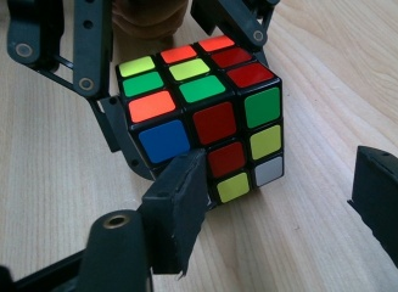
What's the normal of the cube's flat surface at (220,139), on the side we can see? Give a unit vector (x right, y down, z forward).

(0.24, 0.53, -0.81)

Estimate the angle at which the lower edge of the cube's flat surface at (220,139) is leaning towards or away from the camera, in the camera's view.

32° away

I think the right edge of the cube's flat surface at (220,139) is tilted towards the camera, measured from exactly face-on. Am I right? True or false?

false

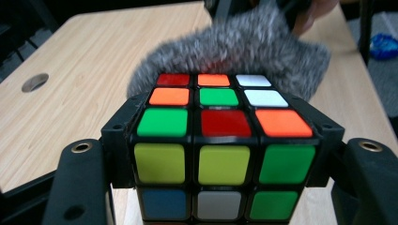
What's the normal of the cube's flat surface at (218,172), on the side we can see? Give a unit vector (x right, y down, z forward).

(0.00, 0.42, -0.91)

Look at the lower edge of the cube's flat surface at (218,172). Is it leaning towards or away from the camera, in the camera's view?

away

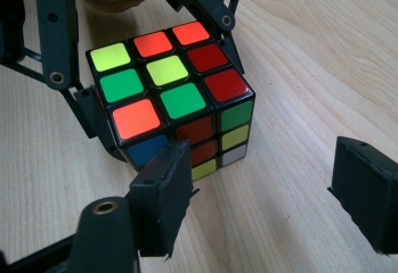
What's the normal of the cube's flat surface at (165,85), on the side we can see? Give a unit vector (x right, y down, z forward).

(-0.06, -0.48, -0.87)

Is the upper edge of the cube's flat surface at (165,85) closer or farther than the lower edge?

farther

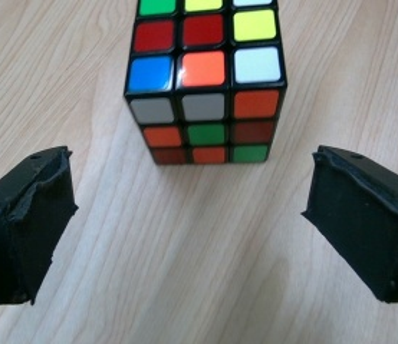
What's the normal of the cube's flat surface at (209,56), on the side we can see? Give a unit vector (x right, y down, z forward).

(-0.06, -0.36, -0.93)

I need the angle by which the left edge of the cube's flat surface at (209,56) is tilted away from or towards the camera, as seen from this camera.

3° away

